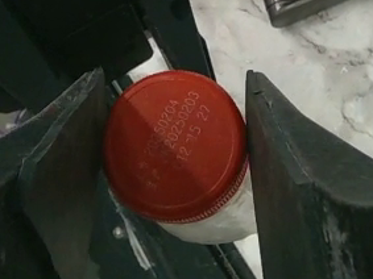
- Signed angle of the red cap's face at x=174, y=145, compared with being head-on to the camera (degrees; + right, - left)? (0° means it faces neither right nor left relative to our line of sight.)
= -9
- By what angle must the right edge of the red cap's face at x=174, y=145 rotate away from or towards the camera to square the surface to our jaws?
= turn it away from the camera by 6°
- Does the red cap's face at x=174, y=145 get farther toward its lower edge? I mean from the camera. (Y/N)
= N
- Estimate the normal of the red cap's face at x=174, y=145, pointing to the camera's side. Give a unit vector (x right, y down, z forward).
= x=-0.14, y=-0.17, z=-0.98
